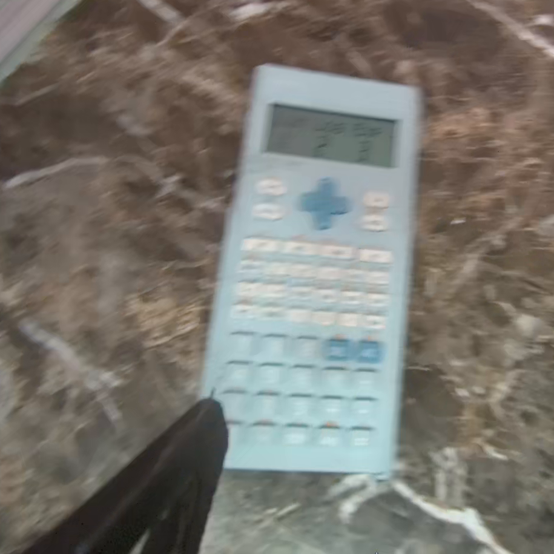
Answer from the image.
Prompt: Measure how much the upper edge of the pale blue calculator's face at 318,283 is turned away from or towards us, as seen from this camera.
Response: 0°

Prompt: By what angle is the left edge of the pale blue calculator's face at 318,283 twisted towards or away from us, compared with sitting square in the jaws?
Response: 8° towards us

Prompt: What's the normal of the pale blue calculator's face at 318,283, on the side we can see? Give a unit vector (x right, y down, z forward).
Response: x=-0.17, y=-0.02, z=-0.99

